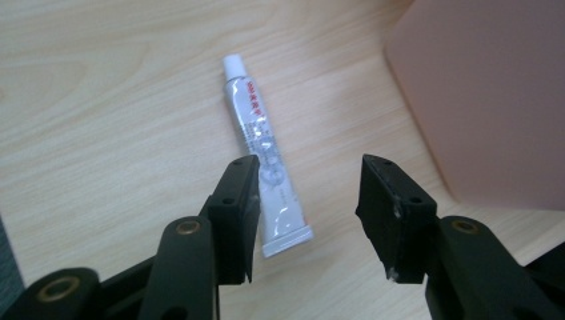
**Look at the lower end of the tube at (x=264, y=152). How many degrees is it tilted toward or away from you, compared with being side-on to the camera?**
toward by 4 degrees

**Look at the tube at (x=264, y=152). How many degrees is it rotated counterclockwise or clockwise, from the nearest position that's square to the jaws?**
CCW by 19 degrees

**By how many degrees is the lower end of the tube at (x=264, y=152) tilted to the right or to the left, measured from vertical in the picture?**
right by 18 degrees

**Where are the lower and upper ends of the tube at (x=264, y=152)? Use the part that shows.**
(x=295, y=248) and (x=232, y=54)

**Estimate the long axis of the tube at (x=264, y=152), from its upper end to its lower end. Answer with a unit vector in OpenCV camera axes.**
[0.31, 0.95, -0.01]

